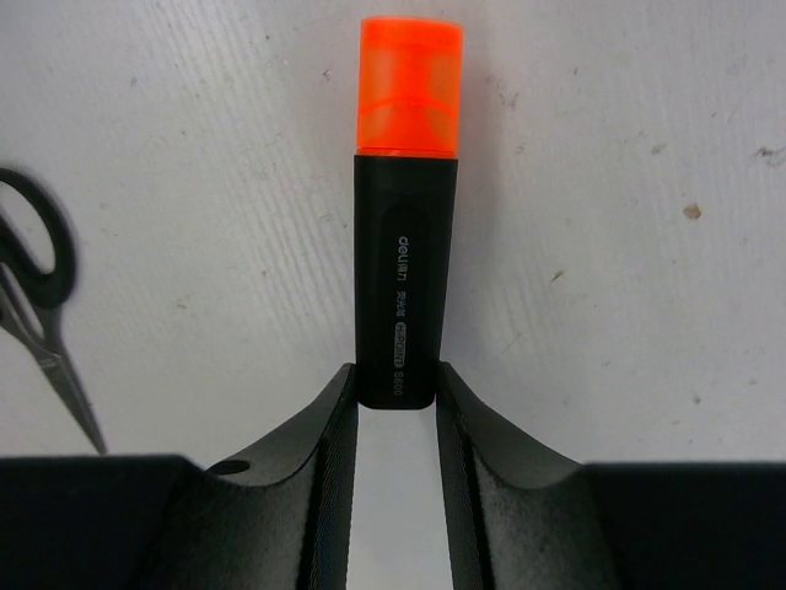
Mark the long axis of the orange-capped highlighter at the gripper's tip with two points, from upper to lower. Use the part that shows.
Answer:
(416, 18) and (394, 409)
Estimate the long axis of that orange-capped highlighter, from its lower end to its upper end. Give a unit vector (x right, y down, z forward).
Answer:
(0.05, -0.95, -0.31)
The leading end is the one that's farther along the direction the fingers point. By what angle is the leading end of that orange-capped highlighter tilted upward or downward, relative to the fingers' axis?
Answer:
upward by 59°
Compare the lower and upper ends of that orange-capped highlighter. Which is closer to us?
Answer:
the upper end
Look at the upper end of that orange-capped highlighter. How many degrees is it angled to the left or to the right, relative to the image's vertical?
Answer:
to the right by 3°
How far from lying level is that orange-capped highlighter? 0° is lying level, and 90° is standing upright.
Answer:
0°
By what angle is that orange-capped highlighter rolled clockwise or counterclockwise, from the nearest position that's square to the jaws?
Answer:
clockwise by 4°
